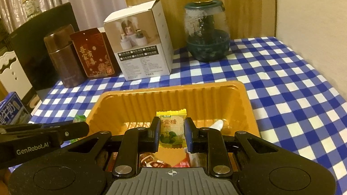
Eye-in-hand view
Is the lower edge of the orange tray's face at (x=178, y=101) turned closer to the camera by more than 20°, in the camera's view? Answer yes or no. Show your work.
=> Normal (right, down, forward): (-0.17, 0.45, -0.88)
Result: no
